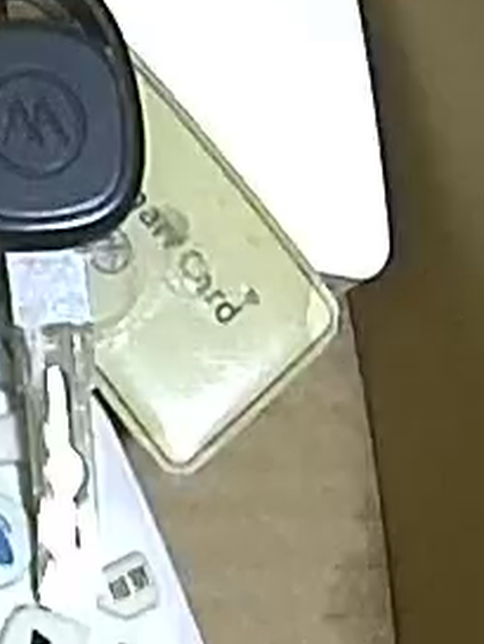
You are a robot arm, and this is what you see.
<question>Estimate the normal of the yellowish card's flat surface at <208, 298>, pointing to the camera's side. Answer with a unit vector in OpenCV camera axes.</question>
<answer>x=0.42, y=-0.31, z=-0.85</answer>
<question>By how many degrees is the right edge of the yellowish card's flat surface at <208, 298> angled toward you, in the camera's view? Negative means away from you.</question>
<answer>-25</answer>
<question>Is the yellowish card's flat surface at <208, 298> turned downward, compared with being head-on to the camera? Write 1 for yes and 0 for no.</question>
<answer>0</answer>
